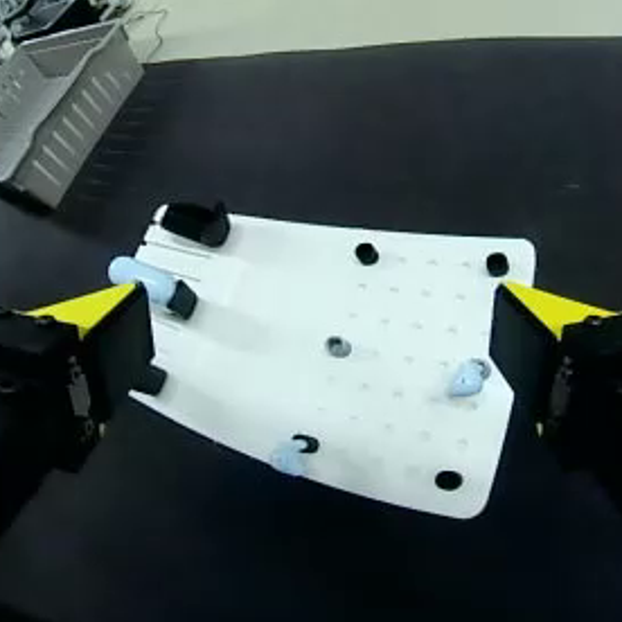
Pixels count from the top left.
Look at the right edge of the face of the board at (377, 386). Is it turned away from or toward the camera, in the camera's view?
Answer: toward
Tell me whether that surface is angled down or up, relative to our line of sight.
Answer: up
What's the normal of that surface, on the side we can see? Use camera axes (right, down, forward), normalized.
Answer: x=-0.40, y=-0.33, z=-0.85
